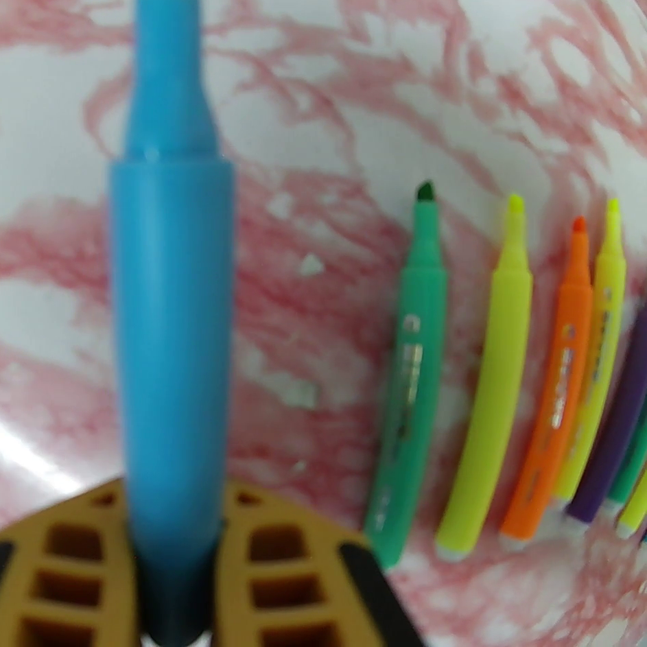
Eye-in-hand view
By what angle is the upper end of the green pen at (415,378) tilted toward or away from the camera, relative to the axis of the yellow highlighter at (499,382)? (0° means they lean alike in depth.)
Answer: 2 deg toward.
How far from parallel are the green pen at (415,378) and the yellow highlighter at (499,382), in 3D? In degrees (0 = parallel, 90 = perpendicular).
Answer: 3 deg.
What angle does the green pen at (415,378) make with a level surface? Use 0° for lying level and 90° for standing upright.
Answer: 1 deg.
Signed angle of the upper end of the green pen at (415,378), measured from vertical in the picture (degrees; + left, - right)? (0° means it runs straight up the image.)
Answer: -7
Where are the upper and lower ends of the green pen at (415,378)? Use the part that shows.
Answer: (424,182) and (375,567)
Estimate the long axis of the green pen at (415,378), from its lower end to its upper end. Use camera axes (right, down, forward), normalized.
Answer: x=0.08, y=-1.00, z=0.00
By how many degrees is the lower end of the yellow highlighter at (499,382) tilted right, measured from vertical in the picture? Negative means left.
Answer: -10
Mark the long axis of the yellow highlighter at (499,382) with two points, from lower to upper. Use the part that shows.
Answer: (448,560) and (512,195)
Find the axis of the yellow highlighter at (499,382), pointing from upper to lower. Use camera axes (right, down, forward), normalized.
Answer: x=-0.14, y=0.99, z=-0.02
